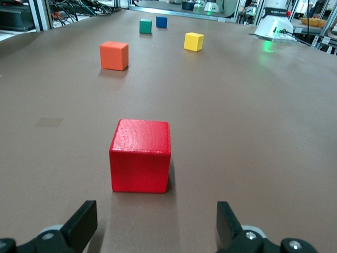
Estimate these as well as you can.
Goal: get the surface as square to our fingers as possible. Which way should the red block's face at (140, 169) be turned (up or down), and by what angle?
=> Turn it 26 deg up
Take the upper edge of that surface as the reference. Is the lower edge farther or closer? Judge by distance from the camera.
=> Farther
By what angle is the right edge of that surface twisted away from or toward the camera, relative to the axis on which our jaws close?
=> 2 deg away from the camera
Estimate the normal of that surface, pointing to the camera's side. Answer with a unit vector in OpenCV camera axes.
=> x=0.04, y=0.50, z=-0.87
